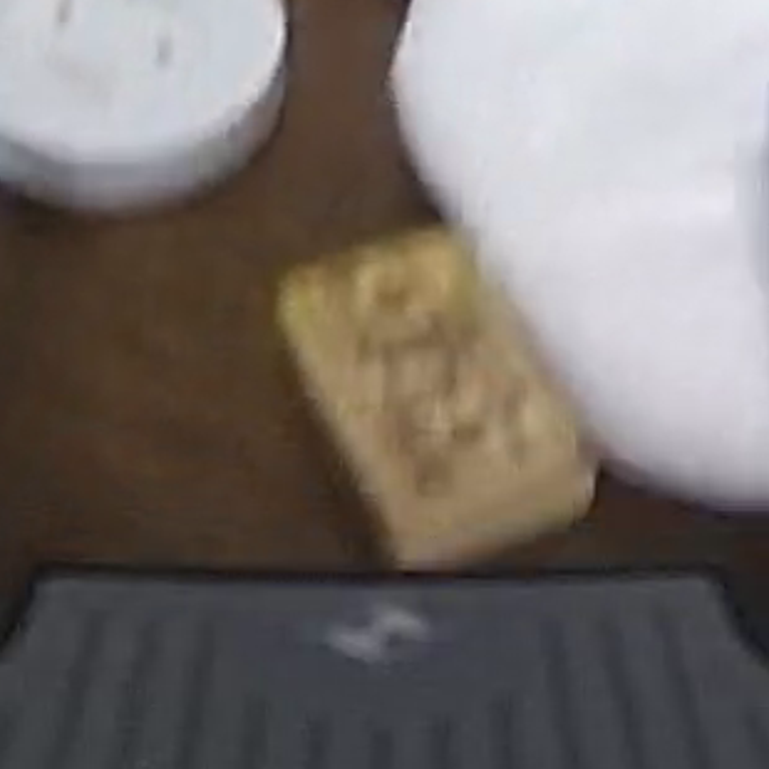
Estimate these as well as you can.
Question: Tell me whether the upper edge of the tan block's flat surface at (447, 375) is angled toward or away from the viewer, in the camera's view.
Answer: Away

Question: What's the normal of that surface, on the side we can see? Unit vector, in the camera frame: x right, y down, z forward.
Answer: x=-0.06, y=-0.52, z=-0.85

